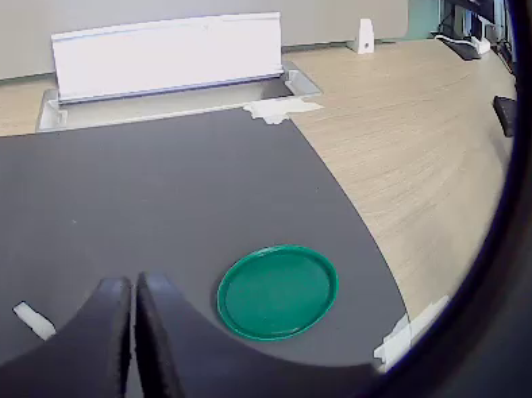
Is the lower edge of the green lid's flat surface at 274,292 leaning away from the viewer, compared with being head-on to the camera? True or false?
false
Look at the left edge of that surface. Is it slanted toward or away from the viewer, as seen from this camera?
toward the viewer
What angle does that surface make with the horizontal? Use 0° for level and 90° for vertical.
1°
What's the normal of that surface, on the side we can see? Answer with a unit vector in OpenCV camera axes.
x=0.08, y=-0.71, z=-0.69
